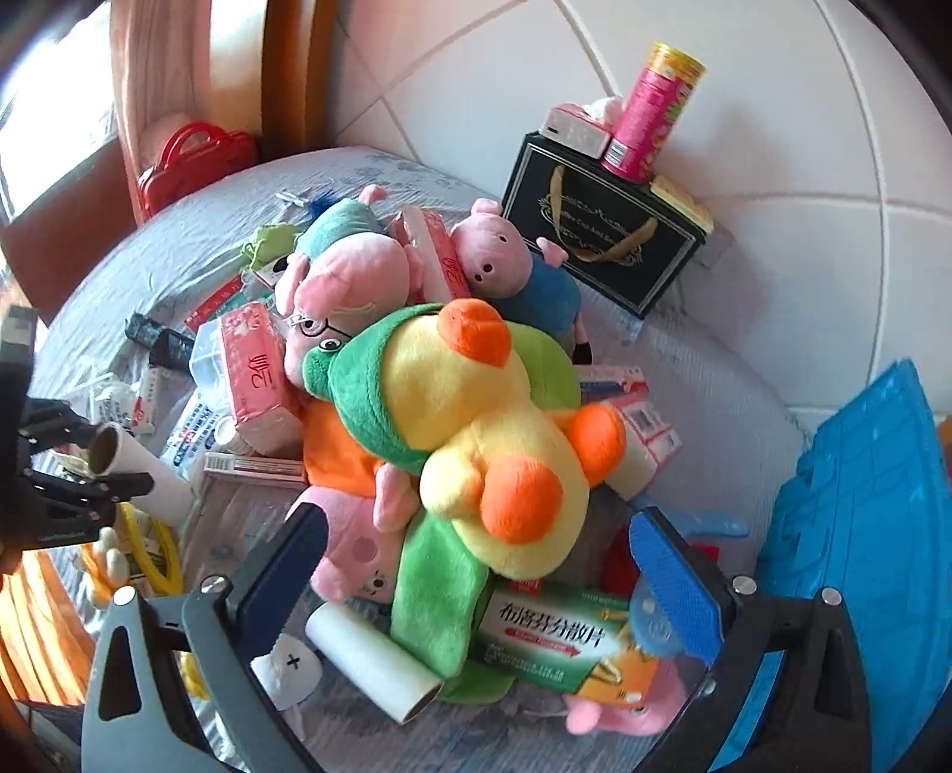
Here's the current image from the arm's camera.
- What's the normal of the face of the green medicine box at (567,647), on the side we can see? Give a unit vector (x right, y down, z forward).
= x=-0.32, y=-0.58, z=-0.75
